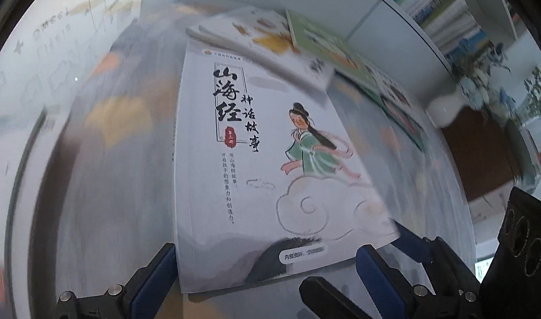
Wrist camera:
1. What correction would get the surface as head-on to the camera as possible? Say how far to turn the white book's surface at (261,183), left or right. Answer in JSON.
{"turn": "left", "degrees": 22}
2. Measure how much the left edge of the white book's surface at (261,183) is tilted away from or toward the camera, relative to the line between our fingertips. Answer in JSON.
{"direction": "toward", "degrees": 21}
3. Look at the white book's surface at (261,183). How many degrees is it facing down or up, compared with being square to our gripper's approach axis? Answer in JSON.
{"direction": "up", "degrees": 40}
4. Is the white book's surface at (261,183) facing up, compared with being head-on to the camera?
Yes.
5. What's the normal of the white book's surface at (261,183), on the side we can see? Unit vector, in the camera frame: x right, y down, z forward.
(0.38, -0.49, -0.79)
